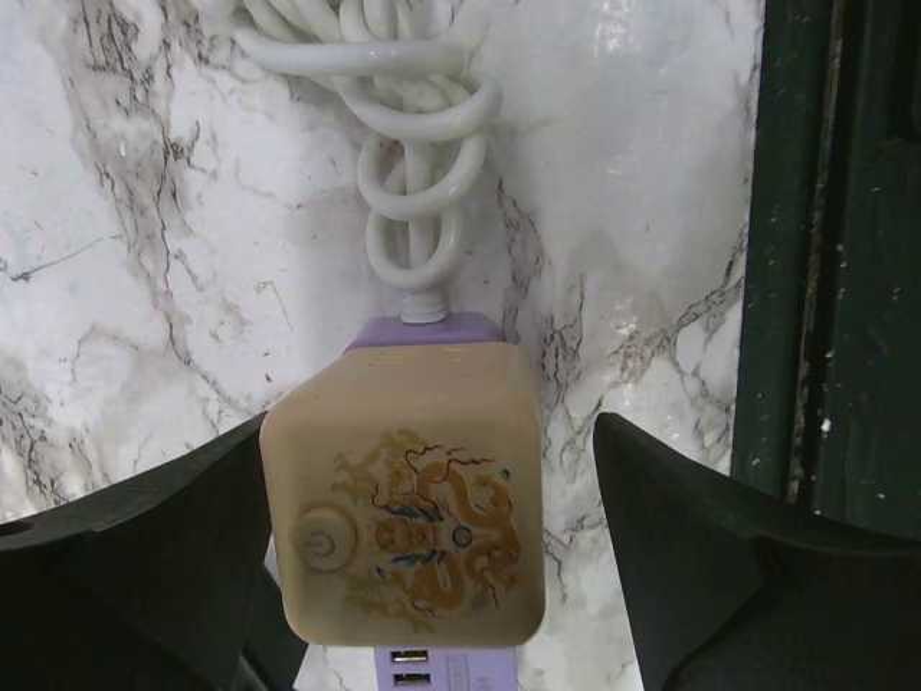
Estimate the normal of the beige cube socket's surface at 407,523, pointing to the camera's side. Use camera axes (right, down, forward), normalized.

[-0.07, 0.21, -0.97]

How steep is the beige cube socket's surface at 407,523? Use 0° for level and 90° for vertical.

3 degrees

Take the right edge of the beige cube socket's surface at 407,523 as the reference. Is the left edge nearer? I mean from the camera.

no

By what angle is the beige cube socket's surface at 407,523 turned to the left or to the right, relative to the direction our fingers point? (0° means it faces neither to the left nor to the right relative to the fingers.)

4 degrees to the left

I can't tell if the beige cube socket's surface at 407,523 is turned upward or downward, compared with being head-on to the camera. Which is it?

downward

